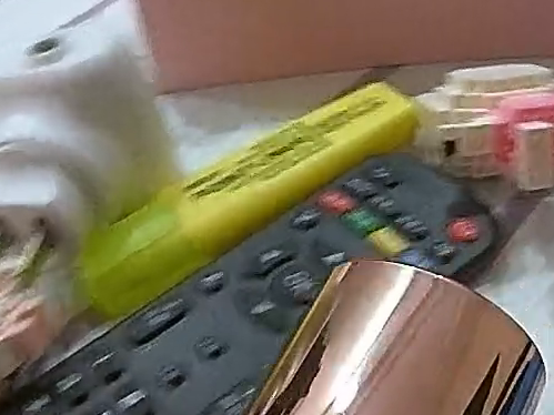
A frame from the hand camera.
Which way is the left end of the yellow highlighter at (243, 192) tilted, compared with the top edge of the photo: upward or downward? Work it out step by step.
Ends: left (85, 298); right (406, 91)
Result: downward

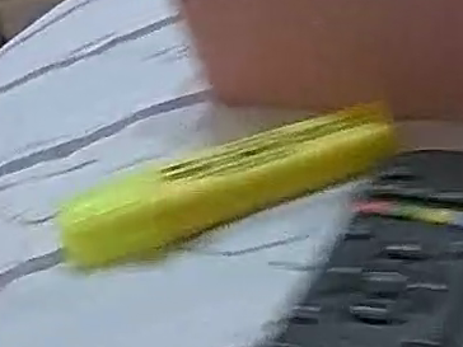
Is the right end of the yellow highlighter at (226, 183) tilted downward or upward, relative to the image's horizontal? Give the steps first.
Ends: right (392, 125); left (61, 243)
Result: upward

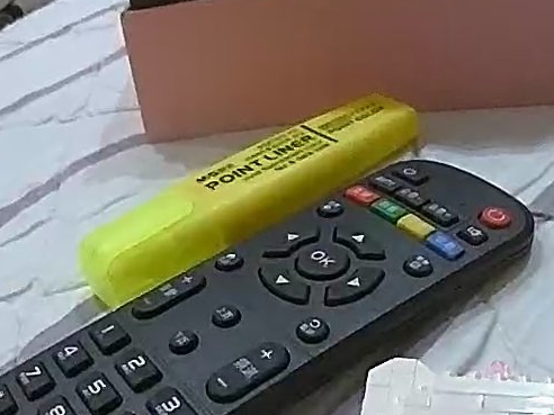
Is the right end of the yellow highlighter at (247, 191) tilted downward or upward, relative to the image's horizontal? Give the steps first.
Ends: right (412, 108); left (88, 283)
Result: upward

